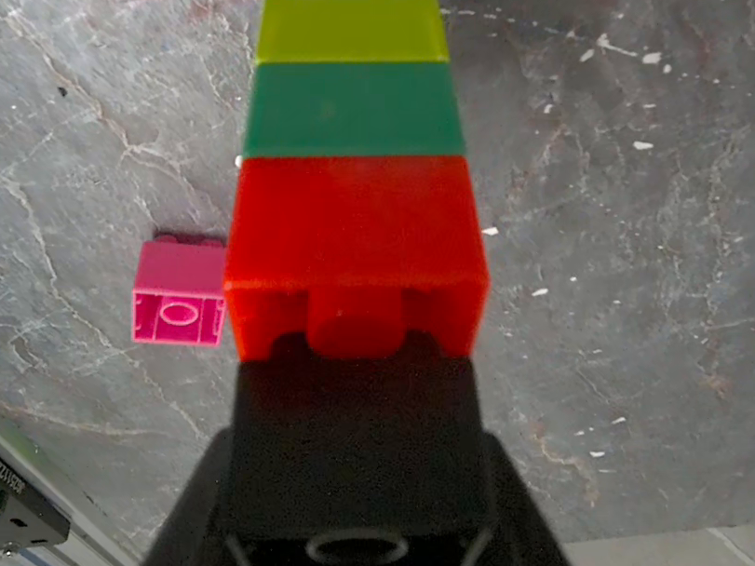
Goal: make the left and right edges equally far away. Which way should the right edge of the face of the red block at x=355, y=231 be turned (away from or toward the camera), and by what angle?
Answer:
Turn it toward the camera by 1 degree.
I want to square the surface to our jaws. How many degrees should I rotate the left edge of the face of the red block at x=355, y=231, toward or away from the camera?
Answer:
Turn it away from the camera by 1 degree.
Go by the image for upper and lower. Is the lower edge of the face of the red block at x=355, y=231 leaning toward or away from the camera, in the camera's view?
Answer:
Toward.
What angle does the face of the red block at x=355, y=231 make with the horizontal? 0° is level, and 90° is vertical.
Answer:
88 degrees.
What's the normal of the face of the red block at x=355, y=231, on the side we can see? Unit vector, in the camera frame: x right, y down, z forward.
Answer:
x=0.04, y=-0.50, z=-0.86
